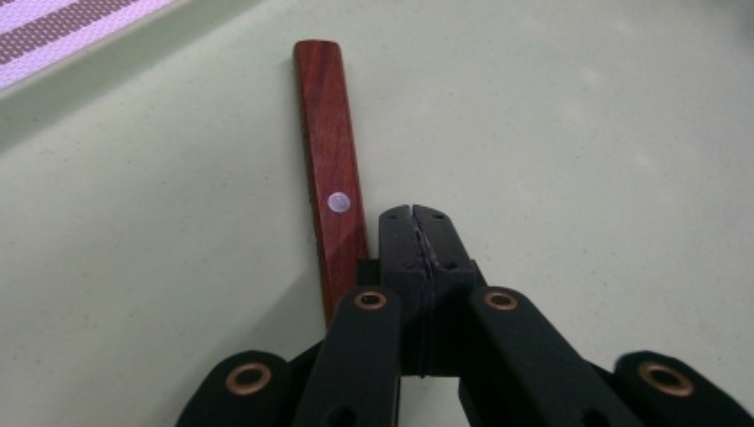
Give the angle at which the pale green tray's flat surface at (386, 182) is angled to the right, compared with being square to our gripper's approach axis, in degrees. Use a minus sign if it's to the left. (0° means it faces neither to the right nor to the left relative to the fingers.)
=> 14
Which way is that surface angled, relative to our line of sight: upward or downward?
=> upward
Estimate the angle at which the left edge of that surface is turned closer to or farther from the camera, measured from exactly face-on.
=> 14° closer to the camera
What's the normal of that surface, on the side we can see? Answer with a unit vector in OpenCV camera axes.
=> [0.19, -0.40, -0.90]
